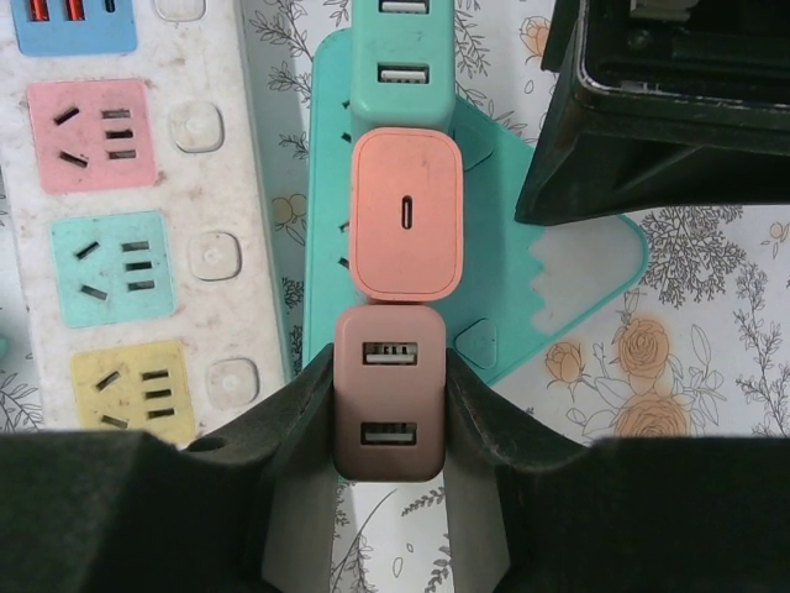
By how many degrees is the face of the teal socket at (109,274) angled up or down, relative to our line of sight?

0 deg

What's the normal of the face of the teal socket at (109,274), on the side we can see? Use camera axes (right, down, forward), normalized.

x=0.17, y=0.03, z=-0.99

